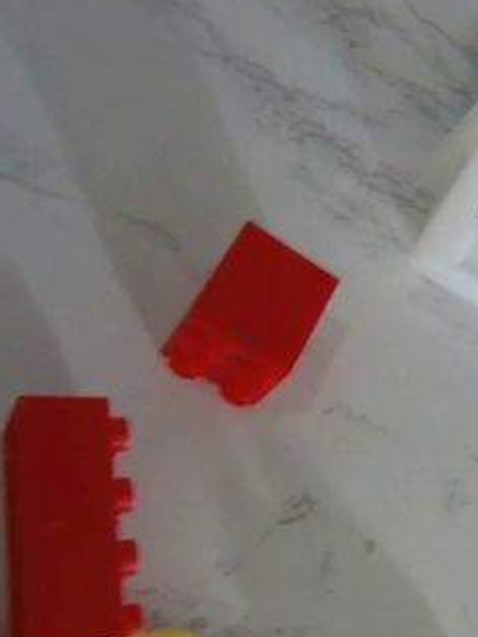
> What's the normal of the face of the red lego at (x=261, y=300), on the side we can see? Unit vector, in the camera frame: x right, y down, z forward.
x=0.28, y=-0.38, z=-0.88
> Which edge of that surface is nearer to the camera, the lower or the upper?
The lower edge.
